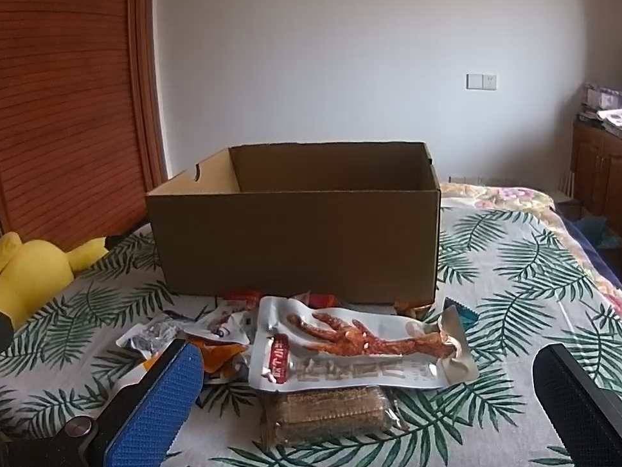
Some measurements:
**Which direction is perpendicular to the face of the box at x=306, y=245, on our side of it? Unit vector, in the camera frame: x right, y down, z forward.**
[-0.20, 0.44, -0.87]

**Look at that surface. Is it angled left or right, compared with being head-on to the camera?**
Left

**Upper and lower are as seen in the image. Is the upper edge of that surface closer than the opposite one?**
Yes

